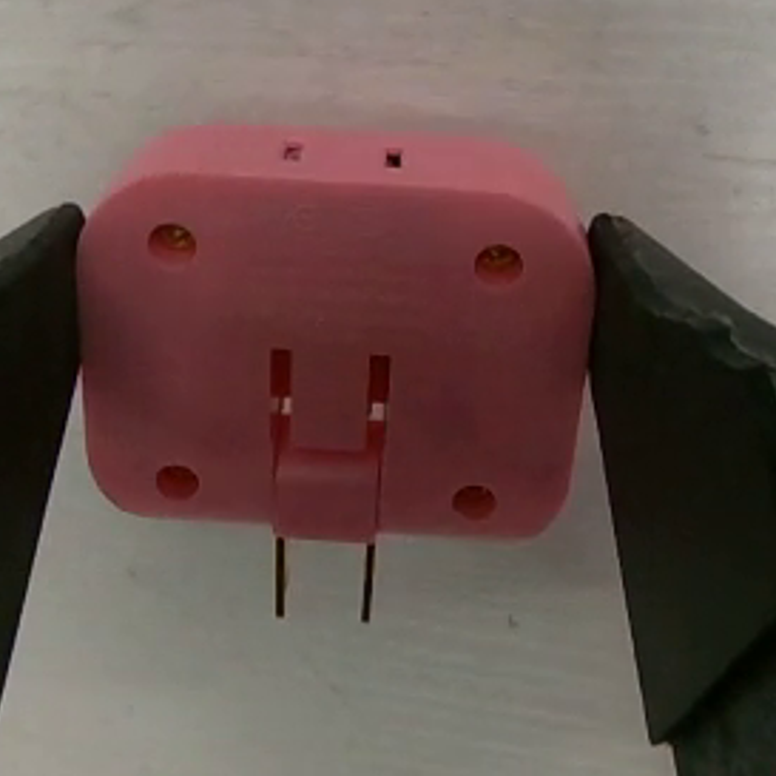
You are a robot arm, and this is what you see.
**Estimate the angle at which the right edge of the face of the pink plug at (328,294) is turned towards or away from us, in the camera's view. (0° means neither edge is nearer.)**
towards by 6°

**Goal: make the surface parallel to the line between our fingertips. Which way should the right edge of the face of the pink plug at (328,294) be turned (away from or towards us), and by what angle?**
turn it away from us by 2°

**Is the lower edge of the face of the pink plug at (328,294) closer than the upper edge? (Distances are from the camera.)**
no

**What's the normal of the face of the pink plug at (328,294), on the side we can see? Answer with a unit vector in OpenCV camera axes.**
(-0.04, 0.57, -0.82)

